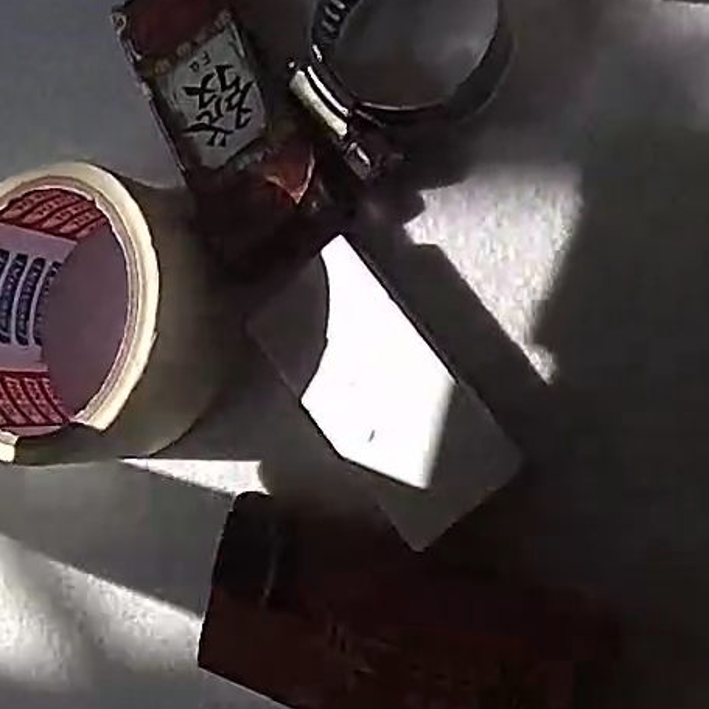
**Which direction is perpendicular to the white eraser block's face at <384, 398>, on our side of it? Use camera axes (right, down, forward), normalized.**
(-0.36, -0.04, -0.93)

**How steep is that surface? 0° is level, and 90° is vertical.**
1°.

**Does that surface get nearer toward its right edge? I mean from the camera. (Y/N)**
Y

